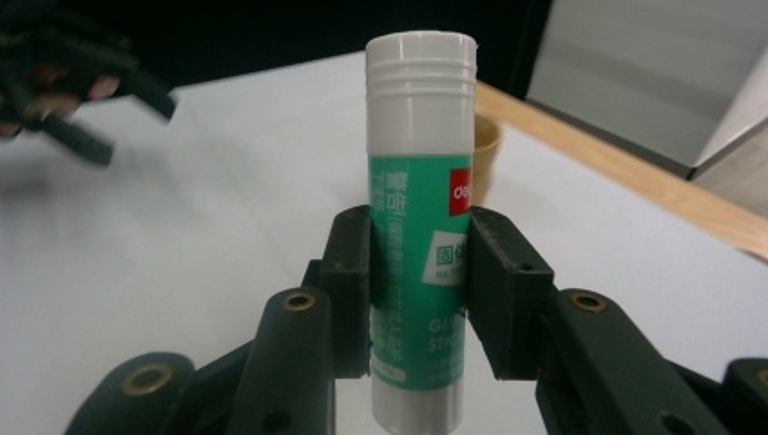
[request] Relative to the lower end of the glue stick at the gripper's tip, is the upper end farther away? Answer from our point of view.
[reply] No
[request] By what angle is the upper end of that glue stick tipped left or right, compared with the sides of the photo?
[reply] 2° right
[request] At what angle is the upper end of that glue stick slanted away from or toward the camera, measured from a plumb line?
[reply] 31° away
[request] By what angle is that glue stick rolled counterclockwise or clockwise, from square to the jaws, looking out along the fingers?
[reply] 1° clockwise
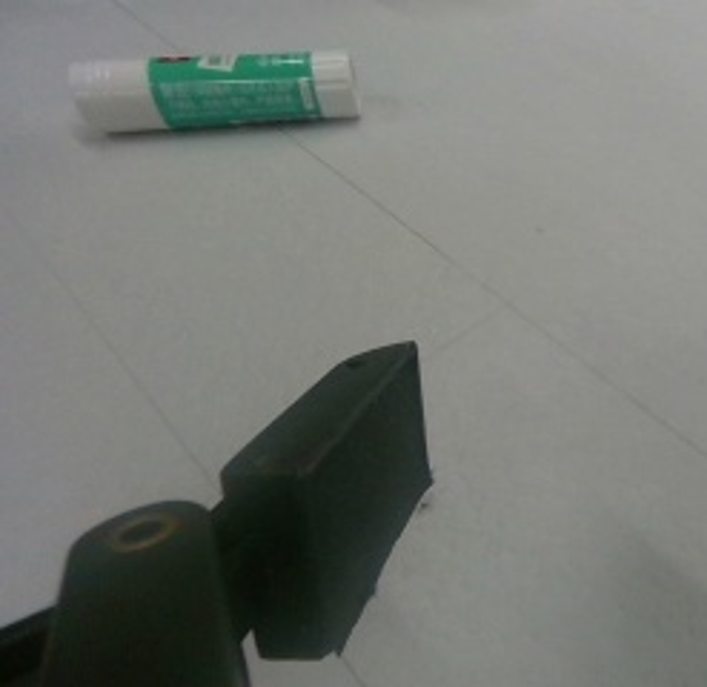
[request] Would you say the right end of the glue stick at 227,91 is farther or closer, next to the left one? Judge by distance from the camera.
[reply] Closer
